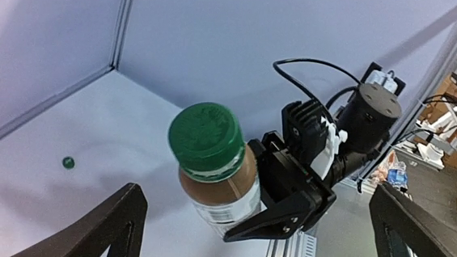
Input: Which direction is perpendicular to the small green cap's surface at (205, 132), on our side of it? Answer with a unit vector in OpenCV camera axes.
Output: [-0.23, -0.48, -0.85]
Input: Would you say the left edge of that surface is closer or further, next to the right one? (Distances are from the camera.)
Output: further
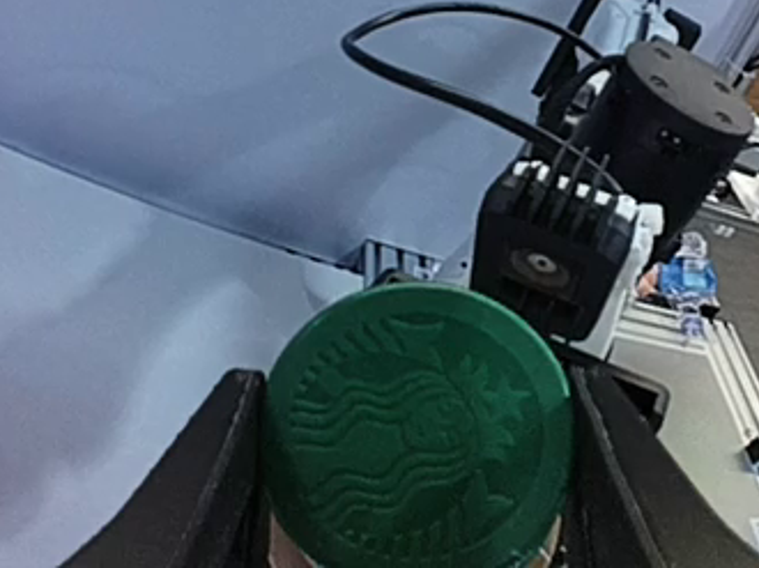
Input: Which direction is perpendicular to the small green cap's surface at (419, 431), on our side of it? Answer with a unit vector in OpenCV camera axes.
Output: [-0.07, -0.01, -1.00]
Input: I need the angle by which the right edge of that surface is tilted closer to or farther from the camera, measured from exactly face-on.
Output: 1 degree closer
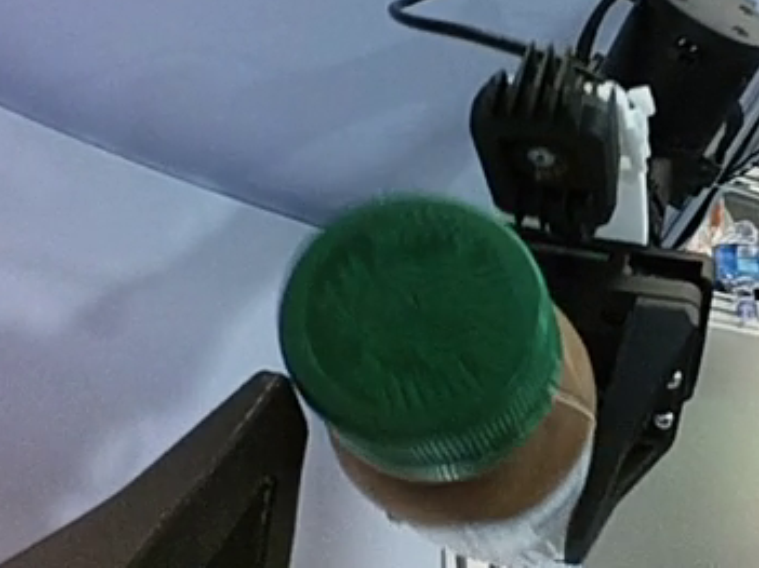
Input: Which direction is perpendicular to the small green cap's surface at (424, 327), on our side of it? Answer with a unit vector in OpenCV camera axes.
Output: [-0.22, -0.28, -0.94]
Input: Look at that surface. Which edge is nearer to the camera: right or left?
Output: right
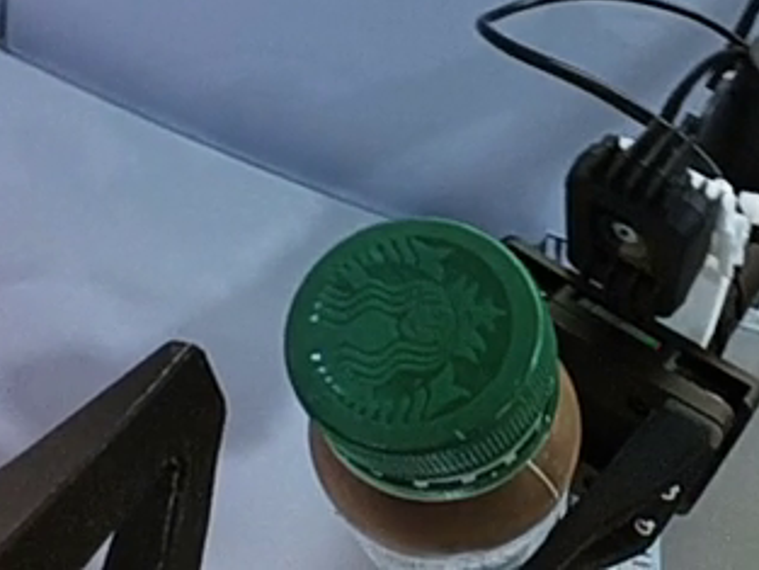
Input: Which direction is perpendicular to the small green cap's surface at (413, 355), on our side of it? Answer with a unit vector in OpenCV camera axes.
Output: [-0.21, -0.37, -0.90]
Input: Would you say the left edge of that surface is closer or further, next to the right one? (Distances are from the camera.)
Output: further
